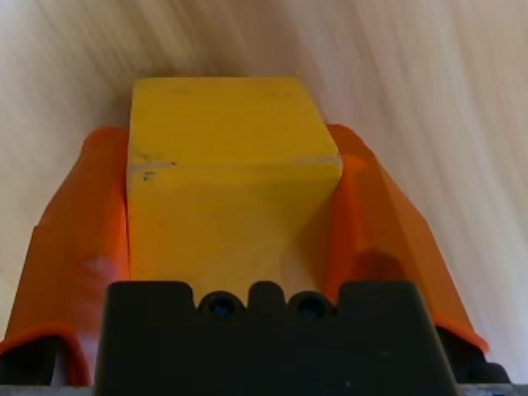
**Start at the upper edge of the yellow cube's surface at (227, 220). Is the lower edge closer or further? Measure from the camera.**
Further.

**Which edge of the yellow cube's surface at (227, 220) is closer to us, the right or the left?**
Left.

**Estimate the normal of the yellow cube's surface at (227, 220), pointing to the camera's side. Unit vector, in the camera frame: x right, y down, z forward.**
x=0.18, y=0.58, z=-0.79

